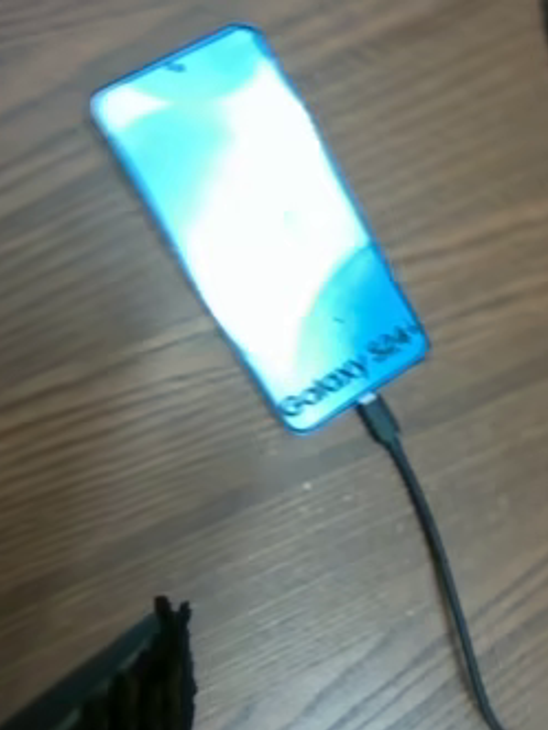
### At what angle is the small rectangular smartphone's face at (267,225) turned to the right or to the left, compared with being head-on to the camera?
8° right

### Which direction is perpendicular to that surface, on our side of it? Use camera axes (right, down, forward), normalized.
(0.14, 0.06, -0.99)

